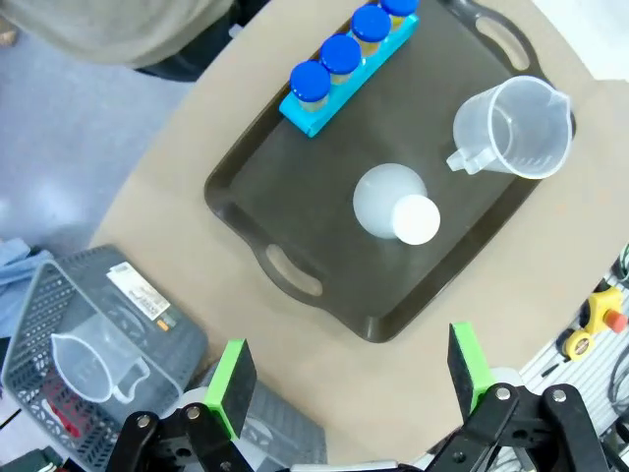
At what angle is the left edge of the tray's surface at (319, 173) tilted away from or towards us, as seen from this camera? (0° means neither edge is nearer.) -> away by 3 degrees
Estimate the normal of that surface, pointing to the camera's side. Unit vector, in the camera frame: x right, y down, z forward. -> (-0.06, 0.21, -0.98)
